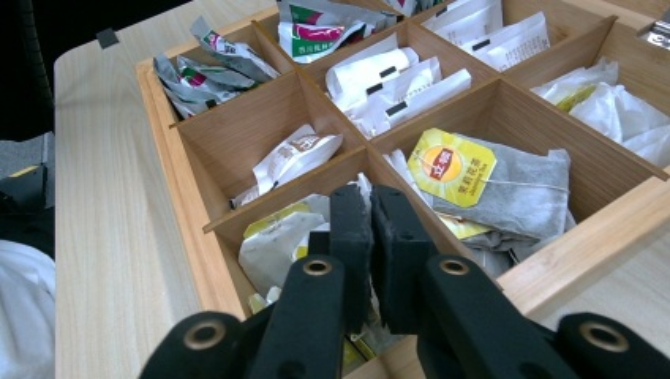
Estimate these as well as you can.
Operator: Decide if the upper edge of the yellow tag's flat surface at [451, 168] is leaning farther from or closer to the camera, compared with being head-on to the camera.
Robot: farther
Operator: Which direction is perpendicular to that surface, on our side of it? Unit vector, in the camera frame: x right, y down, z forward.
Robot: [-0.17, -0.32, -0.93]
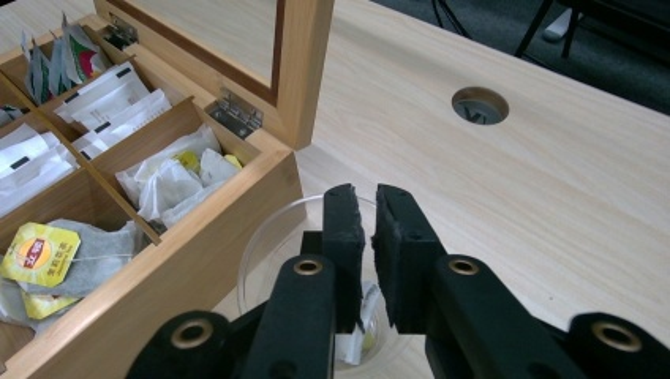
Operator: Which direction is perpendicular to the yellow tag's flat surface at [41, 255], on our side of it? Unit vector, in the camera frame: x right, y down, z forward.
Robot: [0.07, -0.29, -0.95]
